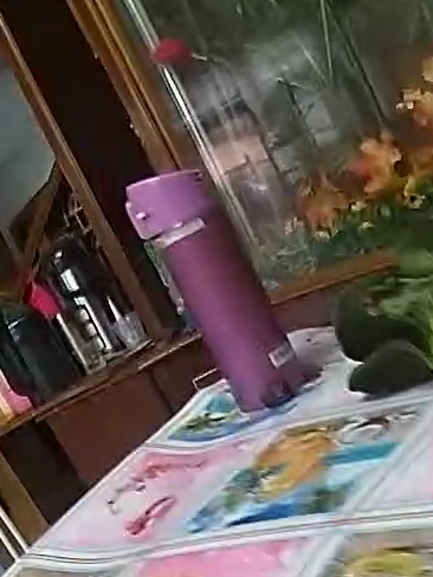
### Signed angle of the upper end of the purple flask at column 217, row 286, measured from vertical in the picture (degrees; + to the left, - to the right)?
28

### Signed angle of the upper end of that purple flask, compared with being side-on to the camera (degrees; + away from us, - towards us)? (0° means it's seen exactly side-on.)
-3

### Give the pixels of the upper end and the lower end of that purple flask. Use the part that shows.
column 154, row 171 and column 280, row 404

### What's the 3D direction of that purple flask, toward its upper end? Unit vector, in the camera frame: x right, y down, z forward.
x=-0.47, y=-0.88, z=-0.05

